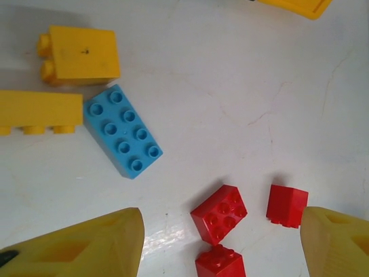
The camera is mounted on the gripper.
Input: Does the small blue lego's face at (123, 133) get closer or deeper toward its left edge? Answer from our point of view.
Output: closer
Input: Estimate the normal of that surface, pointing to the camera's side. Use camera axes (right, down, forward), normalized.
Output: x=0.54, y=0.01, z=-0.84
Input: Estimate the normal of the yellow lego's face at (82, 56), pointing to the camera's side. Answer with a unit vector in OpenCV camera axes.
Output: x=0.53, y=-0.01, z=-0.85
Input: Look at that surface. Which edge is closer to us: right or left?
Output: left
